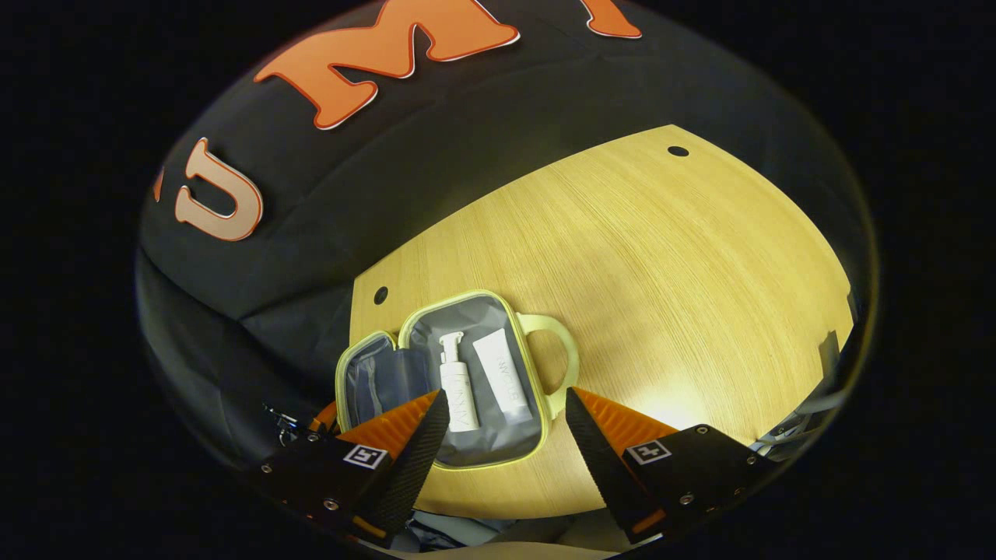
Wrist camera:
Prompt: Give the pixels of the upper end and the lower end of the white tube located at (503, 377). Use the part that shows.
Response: (487, 332) and (520, 422)

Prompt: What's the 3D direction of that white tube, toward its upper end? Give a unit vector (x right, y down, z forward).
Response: x=-0.29, y=-0.80, z=0.53

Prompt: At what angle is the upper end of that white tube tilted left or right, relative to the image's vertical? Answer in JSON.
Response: {"direction": "left", "degrees": 20}

